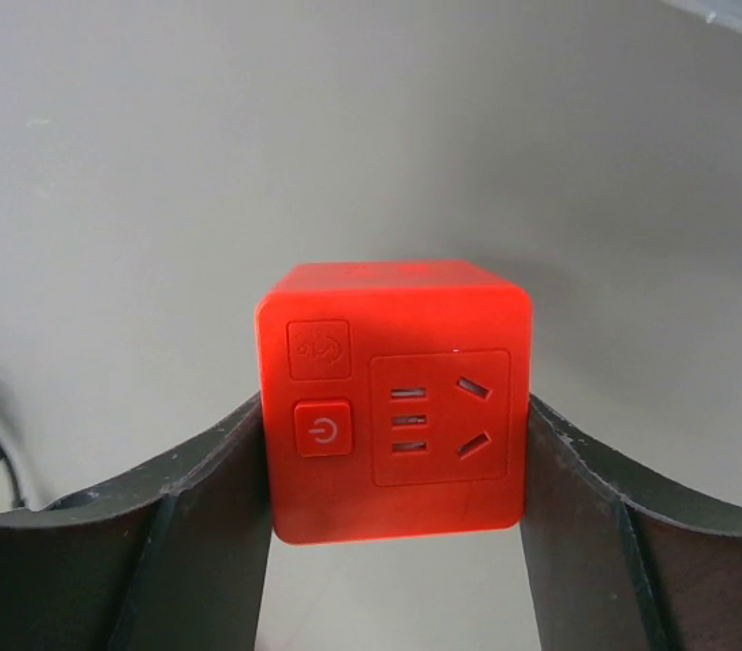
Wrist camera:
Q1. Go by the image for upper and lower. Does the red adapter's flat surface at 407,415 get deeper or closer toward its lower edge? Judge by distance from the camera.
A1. Deeper.

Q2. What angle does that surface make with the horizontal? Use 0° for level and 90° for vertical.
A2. 36°.

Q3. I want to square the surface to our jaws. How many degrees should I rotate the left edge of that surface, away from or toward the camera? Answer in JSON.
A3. {"turn": "away", "degrees": 3}

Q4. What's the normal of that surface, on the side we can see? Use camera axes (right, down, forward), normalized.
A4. x=-0.01, y=0.18, z=-0.98

